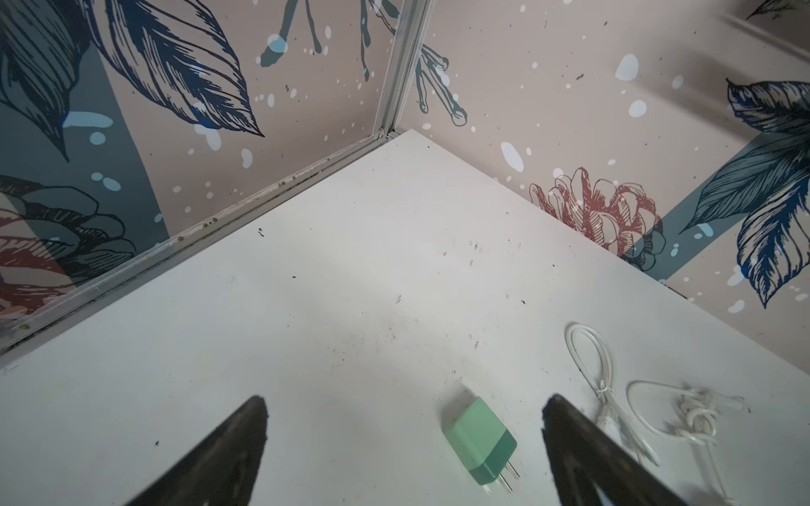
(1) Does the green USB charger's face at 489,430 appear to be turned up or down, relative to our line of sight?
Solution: Up.
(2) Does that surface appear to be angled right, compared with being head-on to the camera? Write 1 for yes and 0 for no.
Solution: 1
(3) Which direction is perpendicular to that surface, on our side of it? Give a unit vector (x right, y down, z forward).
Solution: [0.25, -0.68, -0.69]
